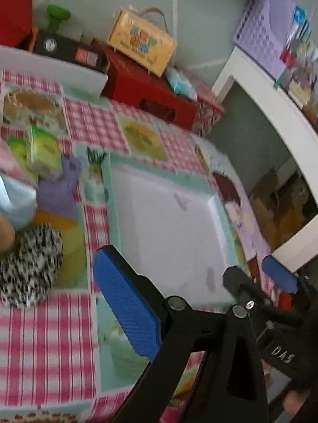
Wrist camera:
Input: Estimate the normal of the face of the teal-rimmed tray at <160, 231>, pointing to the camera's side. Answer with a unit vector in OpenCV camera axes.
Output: x=0.64, y=-0.51, z=-0.58
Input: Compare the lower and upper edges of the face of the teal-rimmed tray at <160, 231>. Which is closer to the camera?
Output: the lower edge
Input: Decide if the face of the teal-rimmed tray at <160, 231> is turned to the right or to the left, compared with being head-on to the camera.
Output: to the right
